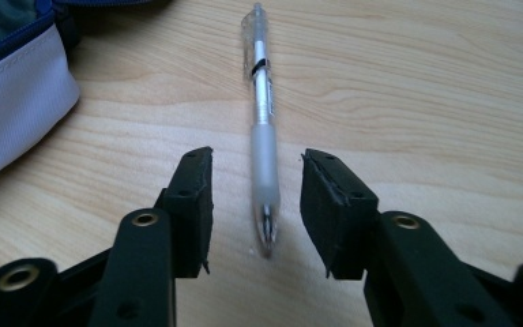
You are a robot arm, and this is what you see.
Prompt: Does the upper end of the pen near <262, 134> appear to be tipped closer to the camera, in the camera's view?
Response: no

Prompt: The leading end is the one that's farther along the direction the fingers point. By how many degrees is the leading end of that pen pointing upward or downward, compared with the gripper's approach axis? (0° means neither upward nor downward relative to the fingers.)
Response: 45 degrees up

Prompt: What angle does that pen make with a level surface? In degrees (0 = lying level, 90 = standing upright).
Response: 2 degrees

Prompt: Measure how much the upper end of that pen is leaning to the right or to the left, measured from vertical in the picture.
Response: 4 degrees left

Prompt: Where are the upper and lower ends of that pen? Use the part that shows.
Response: <254, 3> and <270, 256>

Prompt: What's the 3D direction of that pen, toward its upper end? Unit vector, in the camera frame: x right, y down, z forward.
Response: [-0.05, -0.89, 0.45]

